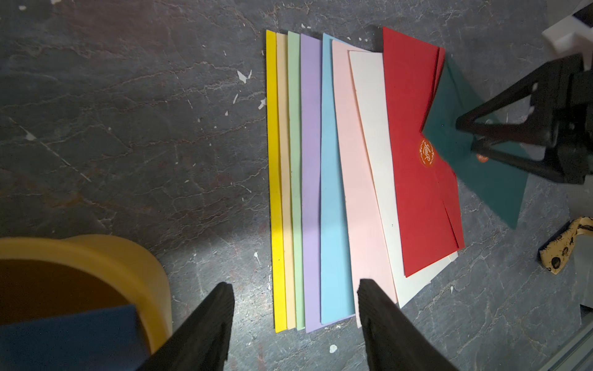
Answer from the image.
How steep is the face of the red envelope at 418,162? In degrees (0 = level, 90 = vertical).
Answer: 1 deg.
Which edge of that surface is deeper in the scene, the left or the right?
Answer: Right.
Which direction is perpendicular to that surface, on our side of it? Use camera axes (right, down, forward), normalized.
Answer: x=0.37, y=-0.01, z=-0.93
